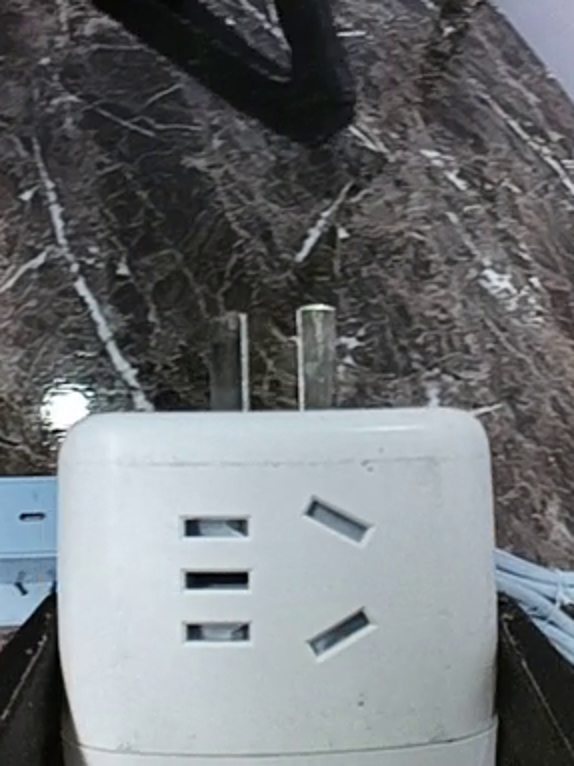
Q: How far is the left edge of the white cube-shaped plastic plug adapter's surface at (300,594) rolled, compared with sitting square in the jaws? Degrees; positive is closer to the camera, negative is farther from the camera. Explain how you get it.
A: Normal (right, down, forward): (0.06, -0.18, -0.98)
Line between the fingertips: (1.00, -0.01, 0.00)
Result: 3
